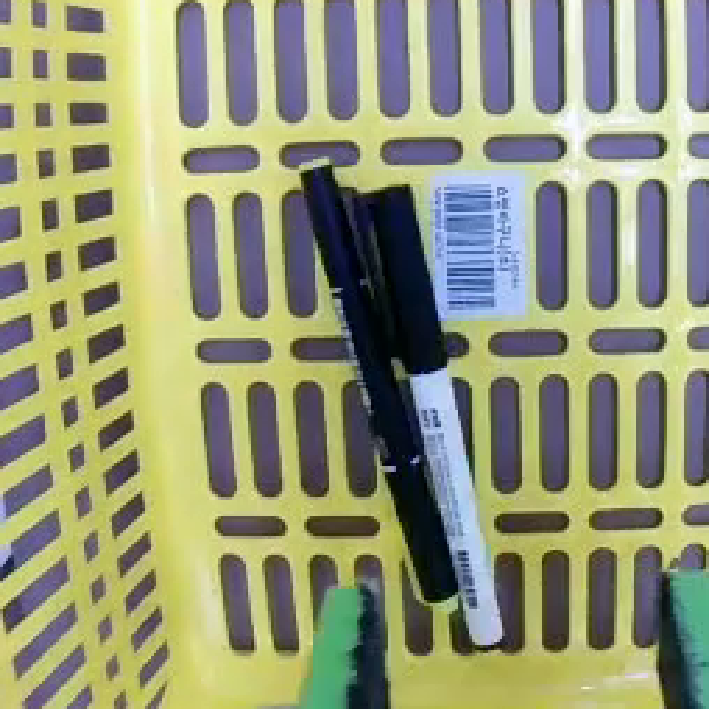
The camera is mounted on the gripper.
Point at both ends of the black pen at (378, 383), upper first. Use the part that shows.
(314, 165) and (445, 600)
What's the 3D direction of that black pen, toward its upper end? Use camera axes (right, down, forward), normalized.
[-0.28, -0.93, -0.22]
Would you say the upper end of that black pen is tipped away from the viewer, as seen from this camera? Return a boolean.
false
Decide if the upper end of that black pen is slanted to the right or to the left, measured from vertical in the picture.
left
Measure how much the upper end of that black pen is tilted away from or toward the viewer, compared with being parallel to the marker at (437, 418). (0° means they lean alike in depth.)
toward by 2 degrees
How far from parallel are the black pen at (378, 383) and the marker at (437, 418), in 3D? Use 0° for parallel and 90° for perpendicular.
4 degrees
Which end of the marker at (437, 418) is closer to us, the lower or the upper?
upper
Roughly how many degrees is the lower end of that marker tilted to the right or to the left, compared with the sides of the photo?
right by 13 degrees
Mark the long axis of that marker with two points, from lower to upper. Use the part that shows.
(490, 646) and (386, 189)
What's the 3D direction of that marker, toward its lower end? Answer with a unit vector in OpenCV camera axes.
[0.23, 0.96, 0.18]
